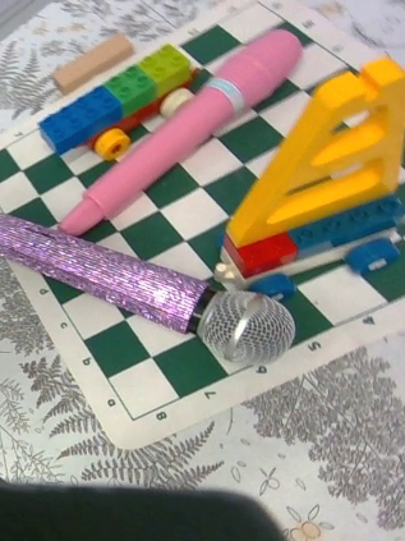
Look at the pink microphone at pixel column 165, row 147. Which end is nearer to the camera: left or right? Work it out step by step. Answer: Ends: left column 63, row 234; right column 296, row 36
Axis, right to left (right, down, forward): [-0.70, 0.65, -0.30]
Result: Left.
